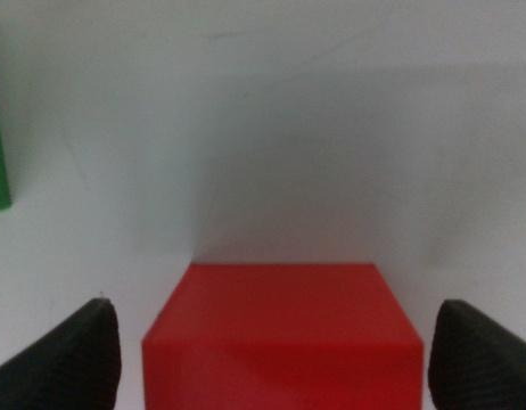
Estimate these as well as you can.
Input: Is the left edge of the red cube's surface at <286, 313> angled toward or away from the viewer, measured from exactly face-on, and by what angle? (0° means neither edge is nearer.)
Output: Toward the viewer by 4°
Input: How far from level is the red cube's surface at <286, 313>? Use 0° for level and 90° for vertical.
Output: 87°
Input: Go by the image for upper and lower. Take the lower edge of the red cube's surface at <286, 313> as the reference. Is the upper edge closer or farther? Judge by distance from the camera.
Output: Farther
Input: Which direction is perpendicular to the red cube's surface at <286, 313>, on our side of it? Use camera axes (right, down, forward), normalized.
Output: x=0.01, y=-0.98, z=-0.18
